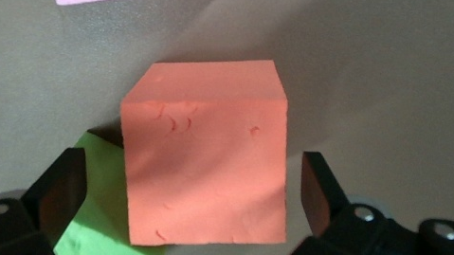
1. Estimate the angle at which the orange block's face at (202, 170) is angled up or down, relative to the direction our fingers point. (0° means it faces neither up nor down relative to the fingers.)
4° down
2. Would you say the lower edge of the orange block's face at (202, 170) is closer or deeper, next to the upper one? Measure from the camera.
deeper
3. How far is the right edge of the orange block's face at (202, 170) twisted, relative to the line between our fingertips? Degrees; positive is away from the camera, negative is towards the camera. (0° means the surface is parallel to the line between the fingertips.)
-2
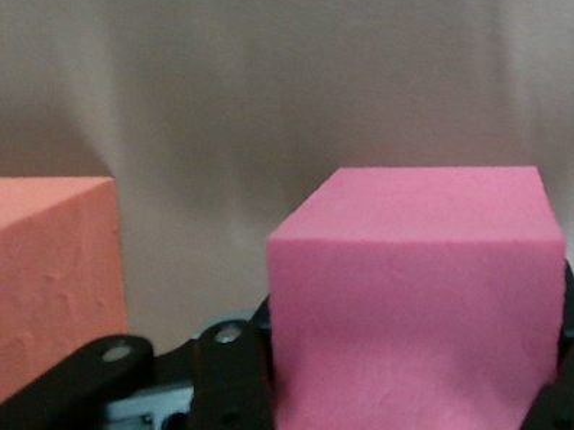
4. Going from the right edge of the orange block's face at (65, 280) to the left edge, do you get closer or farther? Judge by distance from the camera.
closer
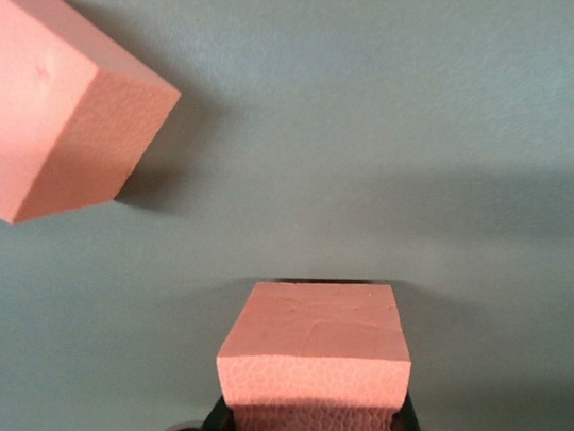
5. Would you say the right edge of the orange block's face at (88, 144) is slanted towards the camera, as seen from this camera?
no
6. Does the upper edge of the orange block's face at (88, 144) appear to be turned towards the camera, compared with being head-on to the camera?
yes
